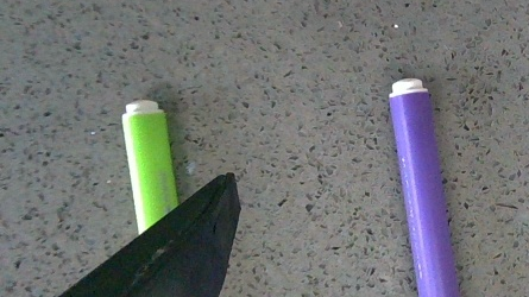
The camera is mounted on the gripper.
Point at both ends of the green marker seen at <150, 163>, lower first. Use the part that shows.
<159, 228> and <142, 100>

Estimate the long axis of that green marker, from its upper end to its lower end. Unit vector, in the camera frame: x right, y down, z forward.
(0.16, 0.99, -0.03)

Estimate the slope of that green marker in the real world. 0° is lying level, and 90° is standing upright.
1 deg

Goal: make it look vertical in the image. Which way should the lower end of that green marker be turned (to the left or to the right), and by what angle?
Turn it 8 deg to the left

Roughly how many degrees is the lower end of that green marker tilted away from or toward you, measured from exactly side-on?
2 deg toward me

